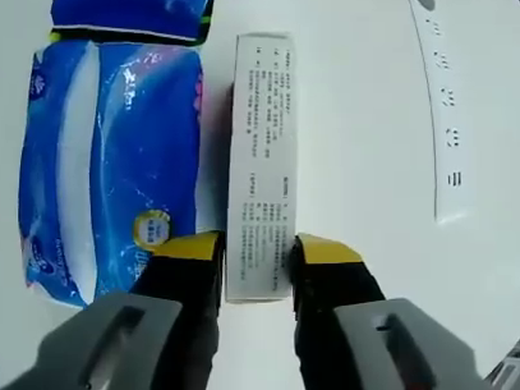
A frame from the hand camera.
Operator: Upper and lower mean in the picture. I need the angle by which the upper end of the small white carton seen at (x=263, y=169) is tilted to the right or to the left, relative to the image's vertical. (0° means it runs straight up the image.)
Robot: 2 degrees right
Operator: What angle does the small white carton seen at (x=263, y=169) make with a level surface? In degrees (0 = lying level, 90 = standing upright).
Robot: 1 degree
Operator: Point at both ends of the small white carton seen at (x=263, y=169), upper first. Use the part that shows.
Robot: (x=266, y=34) and (x=258, y=302)
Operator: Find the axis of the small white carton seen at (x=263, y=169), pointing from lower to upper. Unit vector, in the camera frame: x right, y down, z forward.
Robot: [0.03, -1.00, -0.05]
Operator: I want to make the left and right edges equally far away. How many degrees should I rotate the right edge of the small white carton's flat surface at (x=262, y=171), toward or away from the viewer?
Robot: turn it 6 degrees toward the viewer
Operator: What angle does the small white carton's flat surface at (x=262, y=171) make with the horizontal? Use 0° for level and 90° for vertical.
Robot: 10 degrees
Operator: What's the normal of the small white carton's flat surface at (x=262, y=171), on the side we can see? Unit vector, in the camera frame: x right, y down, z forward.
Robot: [0.09, 0.05, -0.99]
